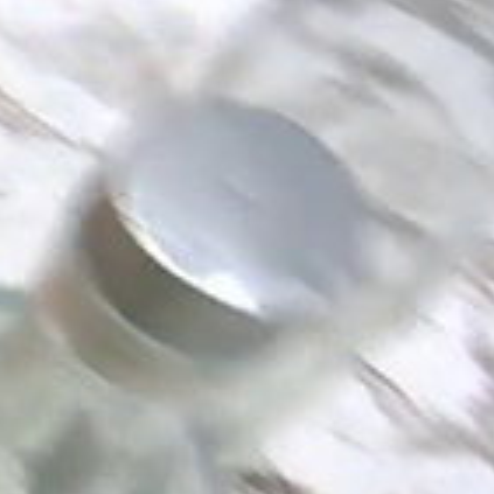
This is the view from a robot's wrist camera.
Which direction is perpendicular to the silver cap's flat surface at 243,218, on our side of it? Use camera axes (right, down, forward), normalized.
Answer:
x=0.43, y=-0.47, z=-0.77
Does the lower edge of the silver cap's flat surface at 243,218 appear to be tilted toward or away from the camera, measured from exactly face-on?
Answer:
toward
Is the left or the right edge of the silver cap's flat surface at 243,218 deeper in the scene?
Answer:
right
